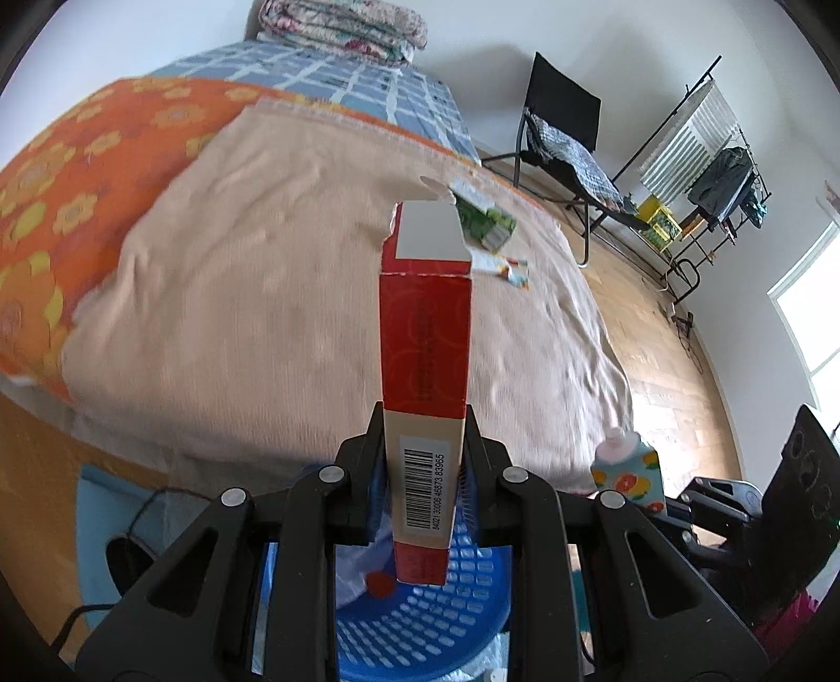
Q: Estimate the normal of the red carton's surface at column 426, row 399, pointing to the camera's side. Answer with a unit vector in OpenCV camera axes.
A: [-0.14, 0.36, -0.92]
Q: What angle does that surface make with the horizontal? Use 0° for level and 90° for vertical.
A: 62 degrees
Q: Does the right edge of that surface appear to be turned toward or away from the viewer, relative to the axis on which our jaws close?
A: toward
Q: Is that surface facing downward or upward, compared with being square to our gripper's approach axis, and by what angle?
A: down by 4 degrees
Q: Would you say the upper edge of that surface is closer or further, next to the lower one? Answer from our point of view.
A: closer
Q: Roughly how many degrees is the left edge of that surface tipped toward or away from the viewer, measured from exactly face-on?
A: away by 8 degrees
